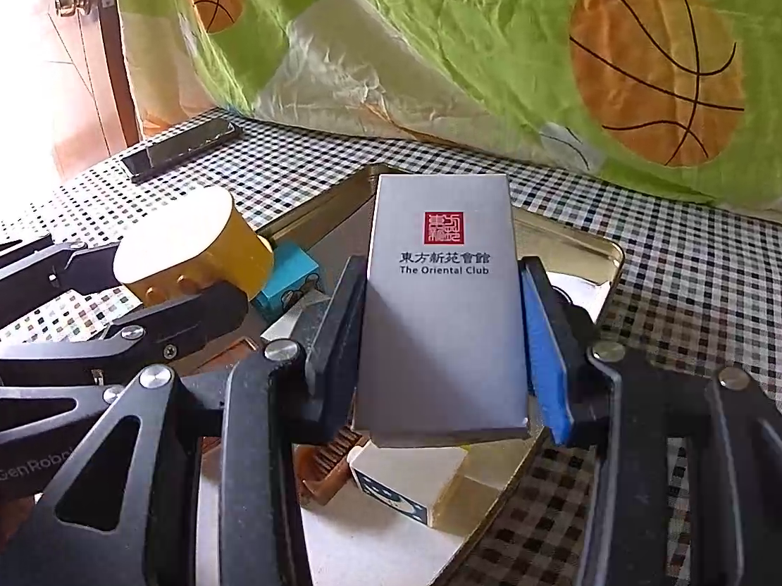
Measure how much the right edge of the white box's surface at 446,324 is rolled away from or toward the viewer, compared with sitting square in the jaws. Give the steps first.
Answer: Normal (right, down, forward): (-0.12, -0.37, -0.92)
Line between the fingertips: (0.99, 0.02, -0.11)
Result: toward by 2 deg
